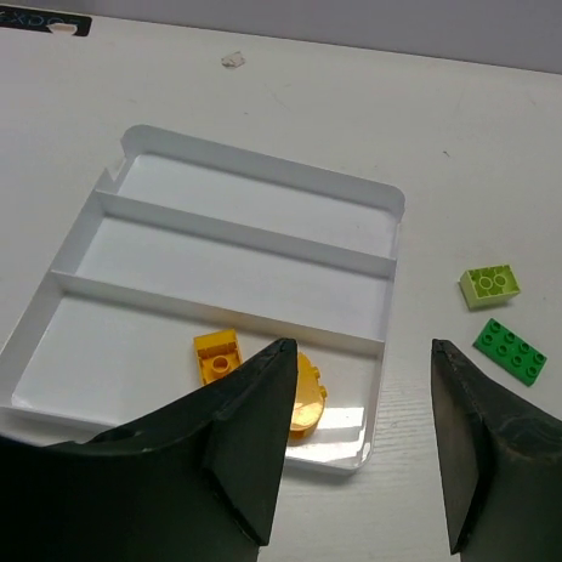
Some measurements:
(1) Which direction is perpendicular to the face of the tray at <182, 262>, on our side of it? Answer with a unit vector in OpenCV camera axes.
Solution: [0.03, -0.48, -0.88]
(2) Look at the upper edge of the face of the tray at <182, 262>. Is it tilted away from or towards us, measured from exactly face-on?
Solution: Away.
